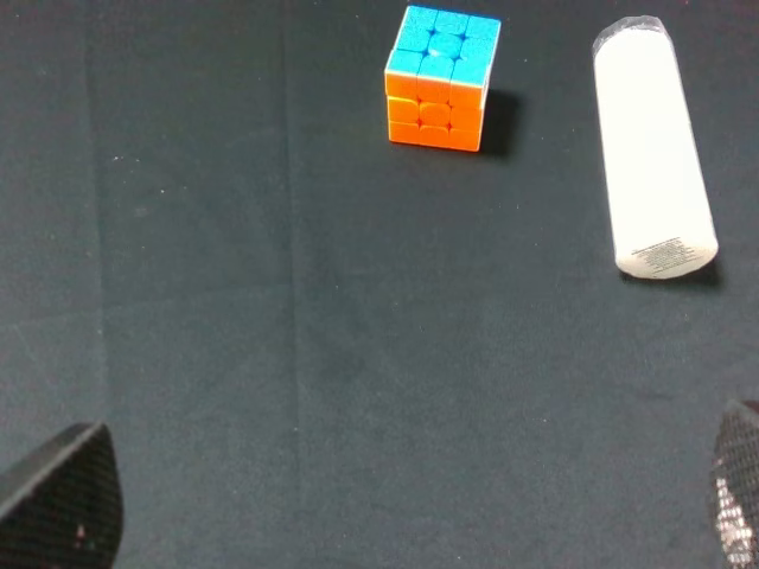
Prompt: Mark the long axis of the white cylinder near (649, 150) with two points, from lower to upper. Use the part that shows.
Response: (673, 277) and (625, 18)

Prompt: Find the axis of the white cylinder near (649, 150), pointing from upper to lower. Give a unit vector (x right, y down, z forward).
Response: x=-0.03, y=0.88, z=-0.47

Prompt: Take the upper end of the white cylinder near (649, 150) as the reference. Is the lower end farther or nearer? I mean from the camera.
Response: nearer

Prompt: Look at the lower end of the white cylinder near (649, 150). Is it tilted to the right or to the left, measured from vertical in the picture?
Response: to the right

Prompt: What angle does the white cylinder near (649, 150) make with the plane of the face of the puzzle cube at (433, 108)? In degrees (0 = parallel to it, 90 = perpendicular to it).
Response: 81 degrees

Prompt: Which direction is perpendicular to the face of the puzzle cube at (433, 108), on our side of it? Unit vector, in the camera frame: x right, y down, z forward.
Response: x=-0.18, y=0.88, z=-0.45

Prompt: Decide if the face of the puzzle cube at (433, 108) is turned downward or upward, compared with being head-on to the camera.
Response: downward

